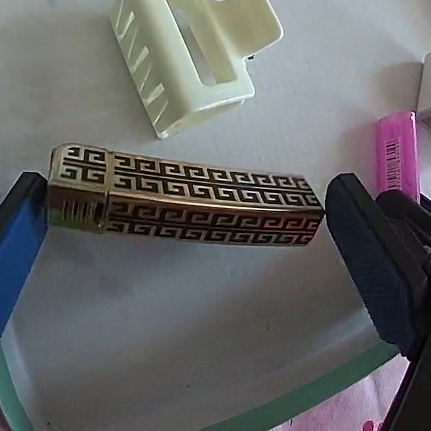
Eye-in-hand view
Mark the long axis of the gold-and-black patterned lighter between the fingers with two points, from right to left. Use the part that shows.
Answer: 323,216 and 47,179
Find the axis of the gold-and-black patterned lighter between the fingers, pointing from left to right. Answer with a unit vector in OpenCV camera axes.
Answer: (0.94, 0.11, 0.32)
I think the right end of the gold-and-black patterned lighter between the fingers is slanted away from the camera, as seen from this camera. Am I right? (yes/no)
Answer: yes
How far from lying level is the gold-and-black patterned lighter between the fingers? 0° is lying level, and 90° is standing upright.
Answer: 4 degrees
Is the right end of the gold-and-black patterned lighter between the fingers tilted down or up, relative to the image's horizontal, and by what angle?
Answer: down by 8 degrees
